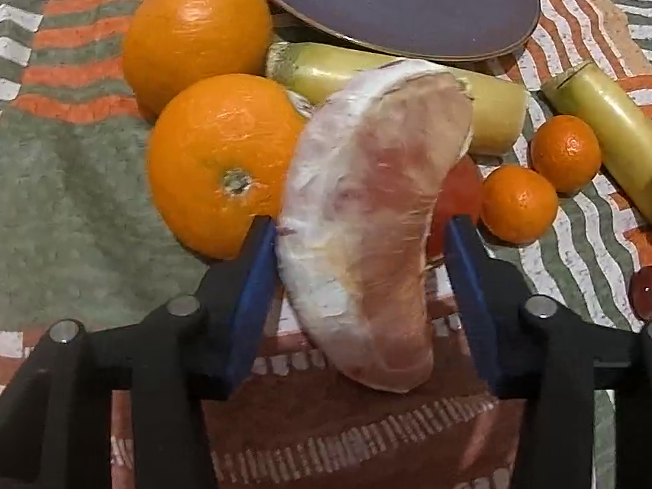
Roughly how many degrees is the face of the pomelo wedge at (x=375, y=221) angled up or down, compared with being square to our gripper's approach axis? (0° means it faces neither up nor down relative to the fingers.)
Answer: up by 13°
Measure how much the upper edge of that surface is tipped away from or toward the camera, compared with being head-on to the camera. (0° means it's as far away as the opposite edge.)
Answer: toward the camera by 17°
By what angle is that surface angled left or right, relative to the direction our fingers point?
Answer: right by 25°
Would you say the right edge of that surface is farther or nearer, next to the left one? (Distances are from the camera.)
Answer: farther
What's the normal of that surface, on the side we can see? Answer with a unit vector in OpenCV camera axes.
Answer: (0.34, 0.31, -0.89)
